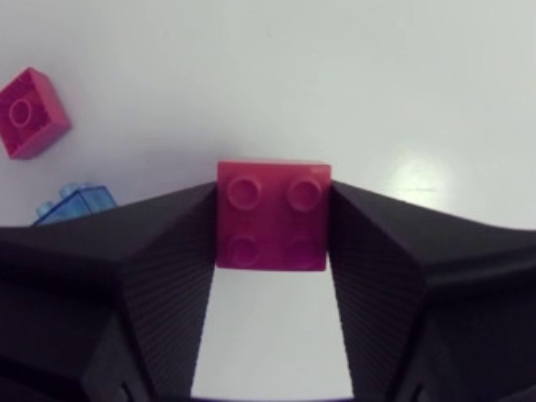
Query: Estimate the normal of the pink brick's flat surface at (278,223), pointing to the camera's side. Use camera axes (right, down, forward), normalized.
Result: x=-0.04, y=0.21, z=-0.98
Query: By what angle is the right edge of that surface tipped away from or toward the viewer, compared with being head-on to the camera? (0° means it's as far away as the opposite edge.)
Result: 1 degree toward the viewer
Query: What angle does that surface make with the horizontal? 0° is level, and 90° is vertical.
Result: 9 degrees
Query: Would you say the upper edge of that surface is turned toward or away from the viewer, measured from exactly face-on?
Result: toward the viewer
